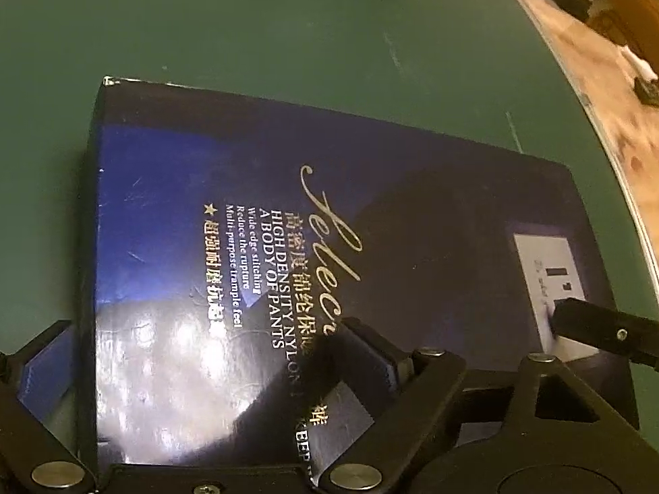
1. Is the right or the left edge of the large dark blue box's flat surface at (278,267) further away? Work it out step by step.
Normal (right, down, forward): x=0.48, y=-0.40, z=-0.78
Result: The right edge
